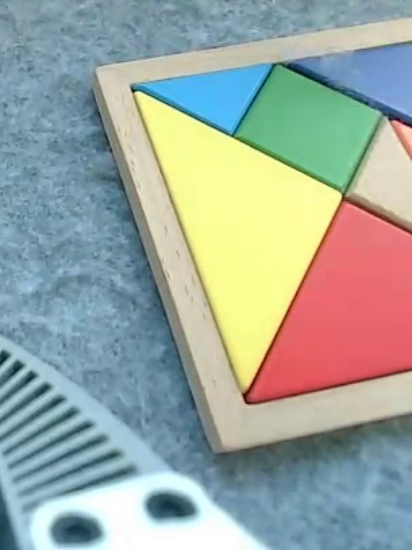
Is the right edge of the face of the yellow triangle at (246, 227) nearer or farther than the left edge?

Farther.

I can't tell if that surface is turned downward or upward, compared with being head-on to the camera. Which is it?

Up.

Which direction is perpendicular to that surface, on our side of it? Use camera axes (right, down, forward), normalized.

[0.30, -0.35, -0.89]

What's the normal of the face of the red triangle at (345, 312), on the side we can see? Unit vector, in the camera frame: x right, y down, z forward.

[0.32, -0.34, -0.88]

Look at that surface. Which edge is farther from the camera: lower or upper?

Upper.

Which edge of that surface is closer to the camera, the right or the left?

Left.

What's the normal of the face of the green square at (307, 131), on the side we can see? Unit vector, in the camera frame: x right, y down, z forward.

[0.32, -0.37, -0.87]

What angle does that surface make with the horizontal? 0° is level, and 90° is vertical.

1°.

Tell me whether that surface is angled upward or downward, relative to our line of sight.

Up.

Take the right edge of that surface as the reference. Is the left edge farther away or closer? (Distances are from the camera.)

Closer.

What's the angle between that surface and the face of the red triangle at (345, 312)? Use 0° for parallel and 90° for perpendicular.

2°.

